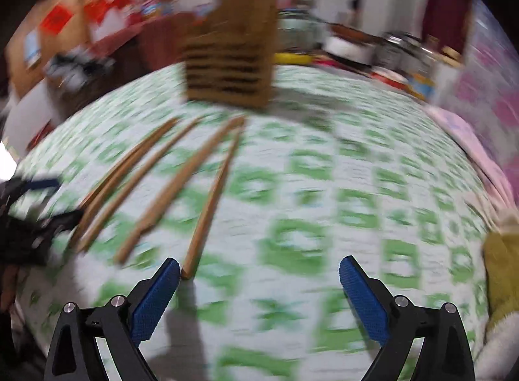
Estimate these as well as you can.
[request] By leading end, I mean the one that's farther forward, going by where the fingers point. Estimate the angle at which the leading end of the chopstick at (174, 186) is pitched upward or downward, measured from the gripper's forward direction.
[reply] 35° upward
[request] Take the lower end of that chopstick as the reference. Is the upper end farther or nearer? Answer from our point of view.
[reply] Farther
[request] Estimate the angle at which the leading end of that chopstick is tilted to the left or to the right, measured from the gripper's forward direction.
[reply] 23° to the right
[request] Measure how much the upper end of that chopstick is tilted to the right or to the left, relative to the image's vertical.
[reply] 39° to the right
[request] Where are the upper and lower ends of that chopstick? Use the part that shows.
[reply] (241, 115) and (118, 264)
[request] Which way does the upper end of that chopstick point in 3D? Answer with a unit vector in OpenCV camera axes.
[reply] [0.34, -0.68, 0.65]
